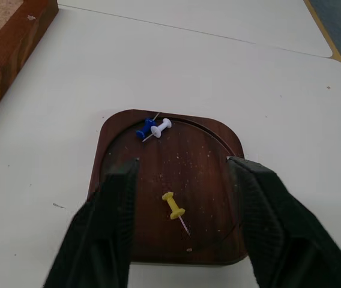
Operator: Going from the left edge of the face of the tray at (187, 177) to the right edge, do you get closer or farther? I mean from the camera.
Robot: farther
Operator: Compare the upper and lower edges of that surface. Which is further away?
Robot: upper
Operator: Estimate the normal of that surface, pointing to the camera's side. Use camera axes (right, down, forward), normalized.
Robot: (0.24, -0.53, -0.81)
